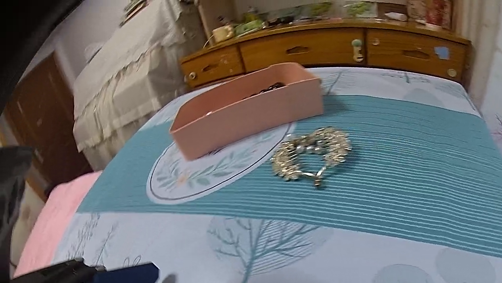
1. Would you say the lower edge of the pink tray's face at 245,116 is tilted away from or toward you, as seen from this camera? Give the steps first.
Normal (right, down, forward): x=0.11, y=0.45, z=-0.89
Result: away from me
